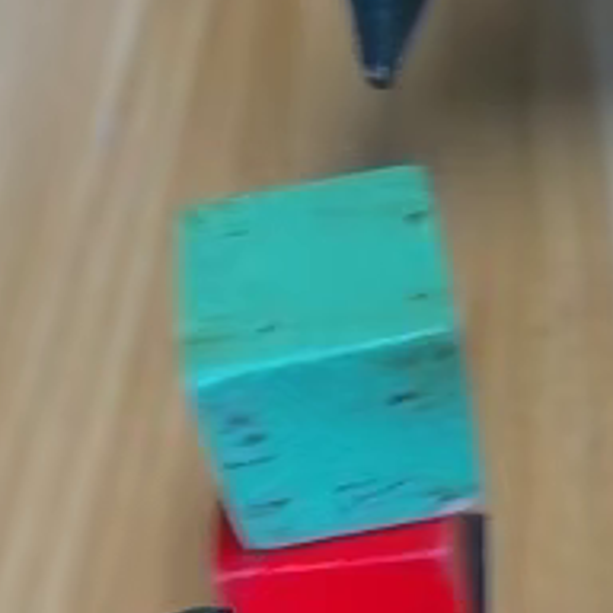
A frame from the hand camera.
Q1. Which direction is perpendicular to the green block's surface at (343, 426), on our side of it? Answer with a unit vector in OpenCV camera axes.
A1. x=0.05, y=0.64, z=-0.77

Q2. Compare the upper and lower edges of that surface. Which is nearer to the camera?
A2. the upper edge

